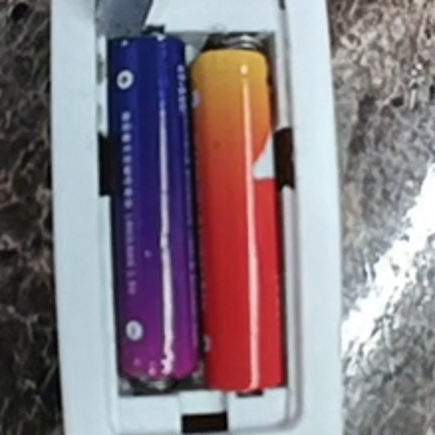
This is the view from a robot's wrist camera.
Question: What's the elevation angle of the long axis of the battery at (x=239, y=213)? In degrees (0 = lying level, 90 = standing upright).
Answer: 1 degree

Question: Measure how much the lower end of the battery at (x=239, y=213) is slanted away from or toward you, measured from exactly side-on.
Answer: toward me by 2 degrees

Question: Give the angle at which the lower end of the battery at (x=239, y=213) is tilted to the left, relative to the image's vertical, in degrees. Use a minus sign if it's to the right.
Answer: -3

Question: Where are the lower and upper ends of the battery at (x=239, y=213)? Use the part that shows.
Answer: (x=246, y=390) and (x=230, y=37)

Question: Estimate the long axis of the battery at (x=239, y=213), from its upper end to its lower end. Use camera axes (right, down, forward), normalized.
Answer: x=0.04, y=1.00, z=-0.03

